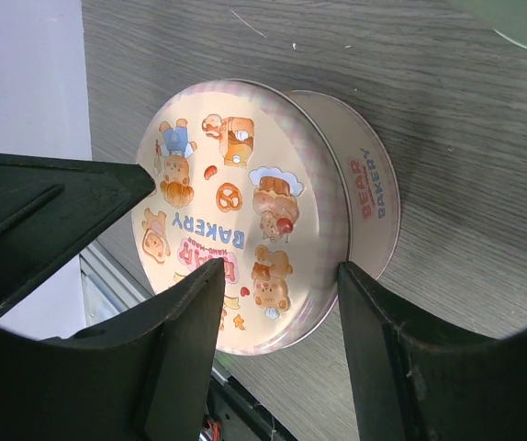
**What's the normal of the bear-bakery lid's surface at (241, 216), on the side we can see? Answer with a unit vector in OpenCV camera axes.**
(-0.60, 0.13, -0.79)

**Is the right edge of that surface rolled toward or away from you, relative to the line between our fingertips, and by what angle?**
33 degrees toward me

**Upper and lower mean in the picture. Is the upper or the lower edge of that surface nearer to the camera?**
The upper edge

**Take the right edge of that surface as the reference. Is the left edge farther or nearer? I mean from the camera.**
Farther

